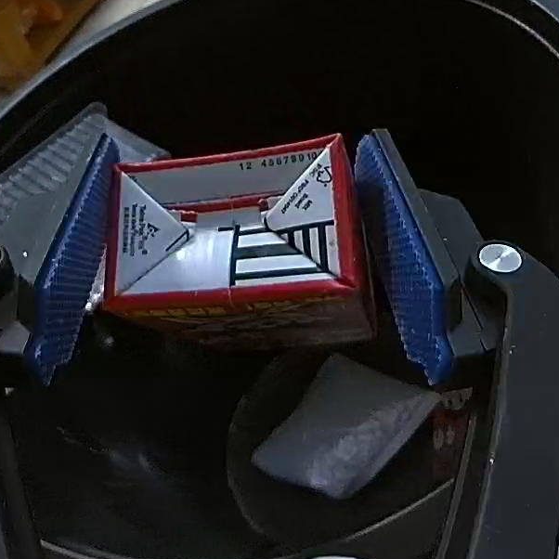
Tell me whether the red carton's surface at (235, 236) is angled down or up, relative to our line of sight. up
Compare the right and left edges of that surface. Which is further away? left
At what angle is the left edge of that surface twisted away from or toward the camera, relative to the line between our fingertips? away by 15°
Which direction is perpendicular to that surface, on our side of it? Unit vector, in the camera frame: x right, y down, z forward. (-0.19, -0.32, -0.93)
